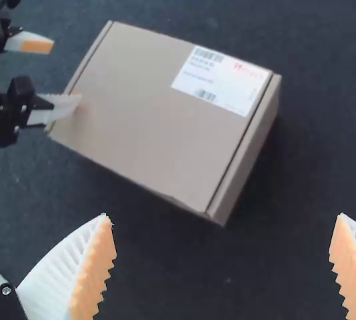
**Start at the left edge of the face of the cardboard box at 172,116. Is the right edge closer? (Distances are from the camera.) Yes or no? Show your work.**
Normal (right, down, forward): x=-0.24, y=-0.25, z=-0.94
Result: yes

